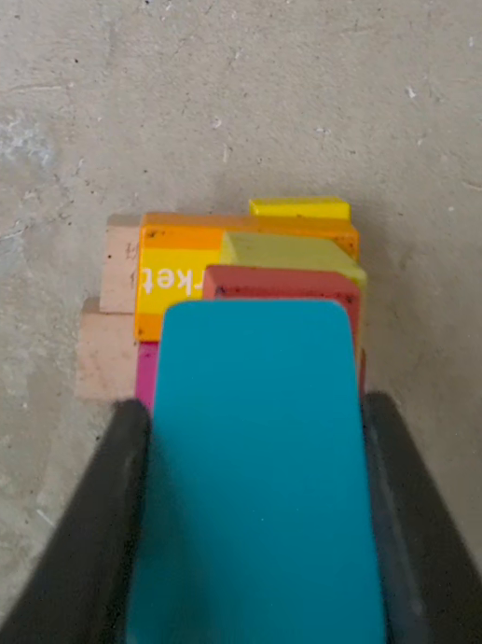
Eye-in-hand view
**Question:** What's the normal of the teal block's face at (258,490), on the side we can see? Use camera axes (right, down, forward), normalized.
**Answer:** x=-0.01, y=-0.39, z=-0.92

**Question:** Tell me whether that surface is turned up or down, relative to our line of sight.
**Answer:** Up

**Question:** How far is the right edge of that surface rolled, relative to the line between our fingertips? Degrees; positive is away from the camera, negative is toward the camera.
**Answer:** -1

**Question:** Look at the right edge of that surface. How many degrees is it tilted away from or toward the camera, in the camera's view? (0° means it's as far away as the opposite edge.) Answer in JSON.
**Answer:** {"direction": "away", "degrees": 1}

